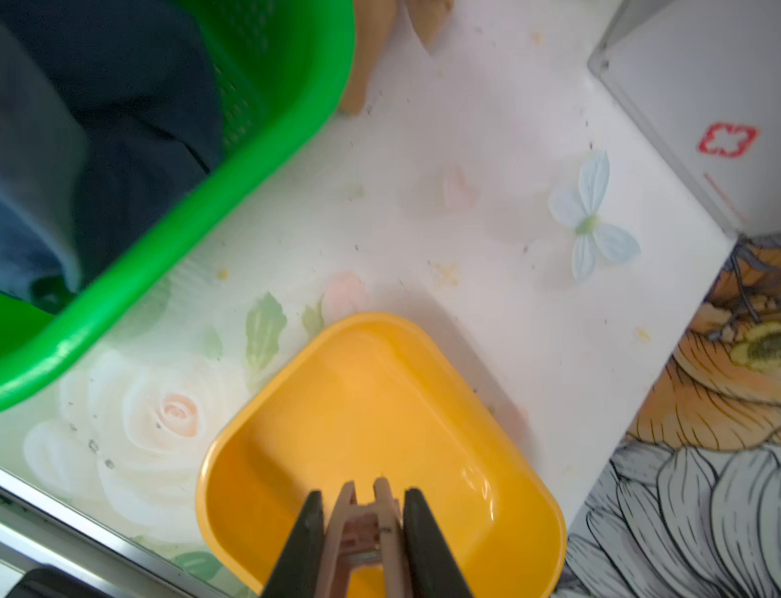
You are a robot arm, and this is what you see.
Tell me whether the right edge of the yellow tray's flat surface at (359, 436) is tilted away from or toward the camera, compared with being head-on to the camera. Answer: away from the camera
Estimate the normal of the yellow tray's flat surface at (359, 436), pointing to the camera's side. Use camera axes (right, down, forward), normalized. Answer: x=0.32, y=0.00, z=-0.95
